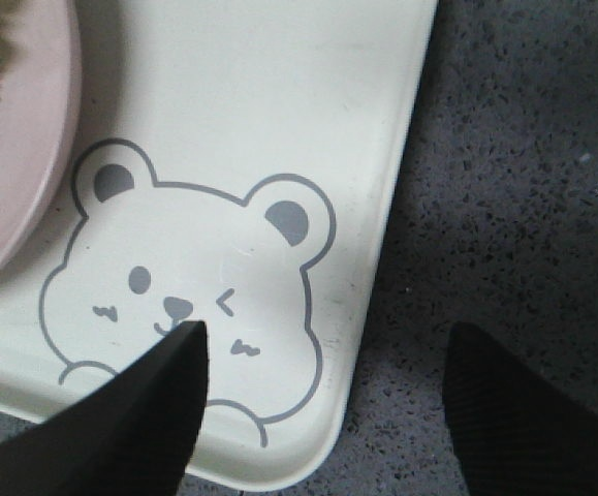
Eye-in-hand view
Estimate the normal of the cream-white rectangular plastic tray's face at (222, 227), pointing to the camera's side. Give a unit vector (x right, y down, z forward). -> x=-0.26, y=0.07, z=-0.96
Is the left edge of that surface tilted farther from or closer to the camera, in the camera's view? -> Farther from the camera.
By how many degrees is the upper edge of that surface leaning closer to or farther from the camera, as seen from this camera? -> 2° closer to the camera.
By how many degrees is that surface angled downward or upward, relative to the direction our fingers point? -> 18° upward.
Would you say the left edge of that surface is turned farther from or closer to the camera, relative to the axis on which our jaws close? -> Farther from the camera.
